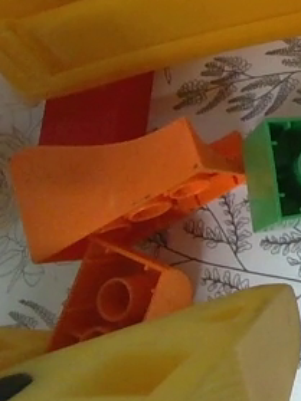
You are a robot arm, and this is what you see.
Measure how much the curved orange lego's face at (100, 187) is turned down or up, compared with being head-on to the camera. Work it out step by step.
Normal (right, down, forward): [-0.63, -0.05, -0.78]
Result: 5° up.
